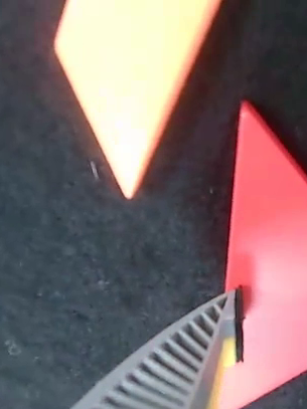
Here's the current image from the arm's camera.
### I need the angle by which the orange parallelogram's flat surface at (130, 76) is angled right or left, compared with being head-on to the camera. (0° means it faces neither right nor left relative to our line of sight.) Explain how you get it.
Normal (right, down, forward): [-0.28, 0.40, -0.87]
Result: 19 degrees left

